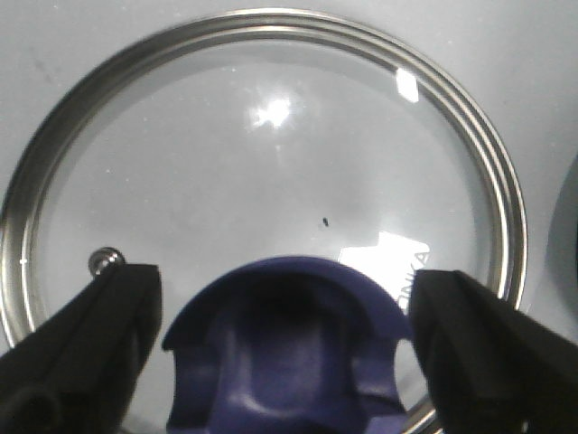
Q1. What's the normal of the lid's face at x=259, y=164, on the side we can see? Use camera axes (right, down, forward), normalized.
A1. (0.11, 0.28, -0.95)

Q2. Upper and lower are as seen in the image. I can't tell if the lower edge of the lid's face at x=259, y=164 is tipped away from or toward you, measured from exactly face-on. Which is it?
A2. Away from me.

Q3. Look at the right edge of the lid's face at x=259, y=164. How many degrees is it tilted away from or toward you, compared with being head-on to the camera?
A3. Away from me by 2°.

